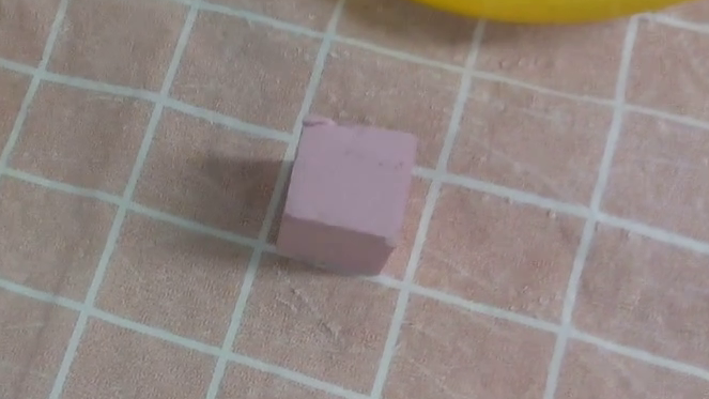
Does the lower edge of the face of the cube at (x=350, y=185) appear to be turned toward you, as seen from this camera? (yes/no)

yes

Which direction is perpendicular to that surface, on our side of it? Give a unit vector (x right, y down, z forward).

x=0.14, y=-0.38, z=-0.92

